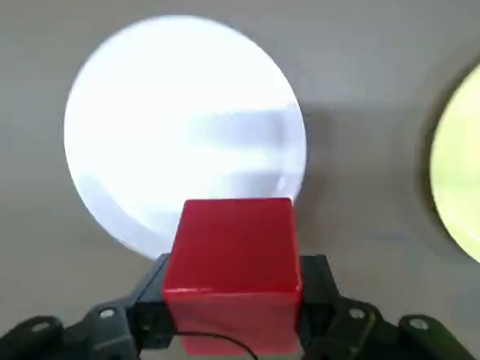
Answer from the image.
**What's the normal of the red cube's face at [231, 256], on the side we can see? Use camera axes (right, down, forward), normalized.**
x=-0.05, y=-0.82, z=-0.58

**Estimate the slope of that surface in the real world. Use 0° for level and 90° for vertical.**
67°.

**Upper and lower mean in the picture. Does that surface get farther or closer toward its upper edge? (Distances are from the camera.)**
Farther.

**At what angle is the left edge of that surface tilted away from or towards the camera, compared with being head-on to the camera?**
Away by 6°.

